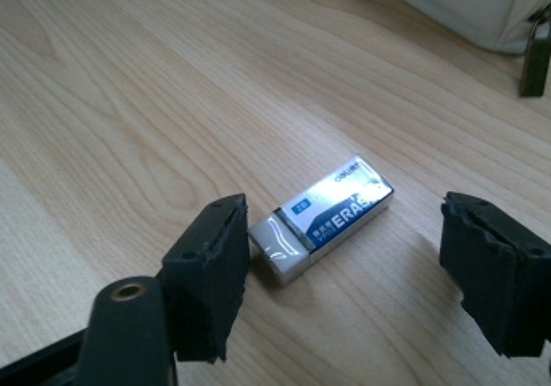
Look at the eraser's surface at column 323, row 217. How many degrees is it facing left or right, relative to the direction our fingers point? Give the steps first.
Normal (right, down, forward): (-0.09, -0.45, -0.89)
Fingers: (0.11, -0.31, 0.95)
Result: Right by 1 degree
